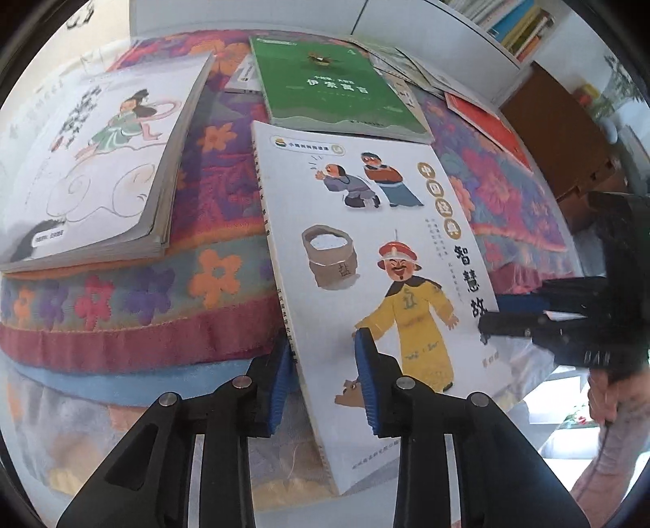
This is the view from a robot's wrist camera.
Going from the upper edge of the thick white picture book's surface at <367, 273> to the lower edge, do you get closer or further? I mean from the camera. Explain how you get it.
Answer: Normal (right, down, forward): x=0.28, y=-0.34, z=-0.90
Result: closer
